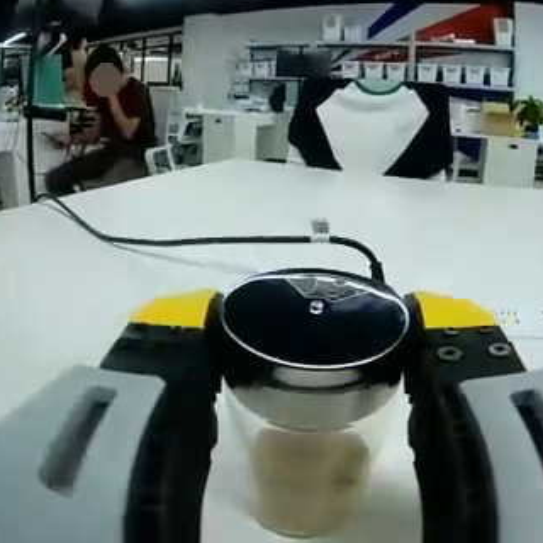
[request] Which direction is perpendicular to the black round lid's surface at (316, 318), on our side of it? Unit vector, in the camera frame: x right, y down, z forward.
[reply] [0.00, -0.84, -0.54]
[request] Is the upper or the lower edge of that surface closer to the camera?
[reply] lower
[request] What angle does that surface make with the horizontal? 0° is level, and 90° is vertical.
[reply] 5°
